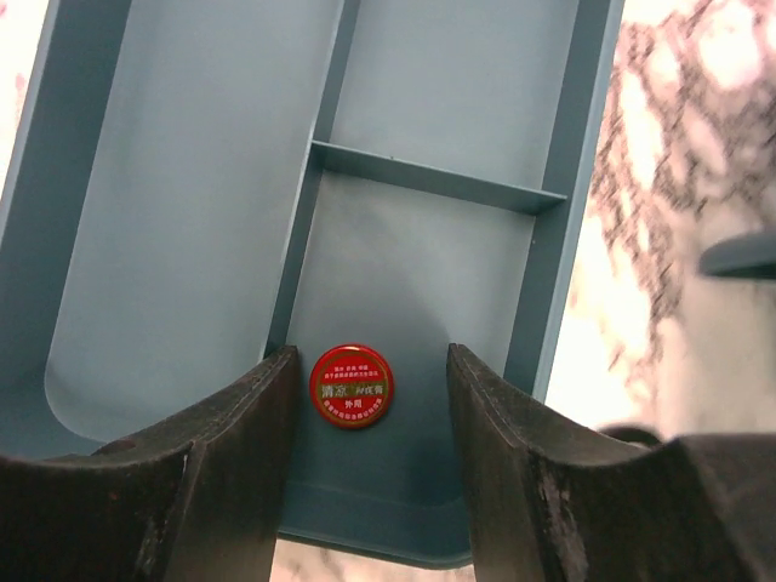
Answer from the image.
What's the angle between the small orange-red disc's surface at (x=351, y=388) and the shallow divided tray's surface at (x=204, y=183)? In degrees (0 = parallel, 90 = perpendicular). 2°
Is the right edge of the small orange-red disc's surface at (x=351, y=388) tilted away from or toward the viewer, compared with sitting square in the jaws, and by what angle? 2° away
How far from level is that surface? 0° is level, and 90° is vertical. 2°
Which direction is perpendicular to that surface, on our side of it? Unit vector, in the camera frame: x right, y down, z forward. [0.03, -0.07, -1.00]
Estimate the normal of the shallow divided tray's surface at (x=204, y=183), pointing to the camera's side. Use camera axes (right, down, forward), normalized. [0.01, -0.04, -1.00]
